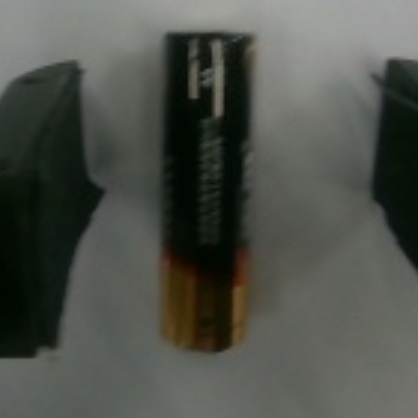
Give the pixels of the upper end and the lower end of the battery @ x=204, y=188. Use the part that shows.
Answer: x=206, y=33 and x=203, y=349
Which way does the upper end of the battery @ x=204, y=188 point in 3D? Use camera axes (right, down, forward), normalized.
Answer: [0.01, -0.95, -0.30]
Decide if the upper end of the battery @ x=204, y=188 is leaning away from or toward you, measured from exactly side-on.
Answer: Toward
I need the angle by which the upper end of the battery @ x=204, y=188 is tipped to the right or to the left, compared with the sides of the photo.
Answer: Right by 1 deg
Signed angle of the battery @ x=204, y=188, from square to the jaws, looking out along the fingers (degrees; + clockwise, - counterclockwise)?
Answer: 0
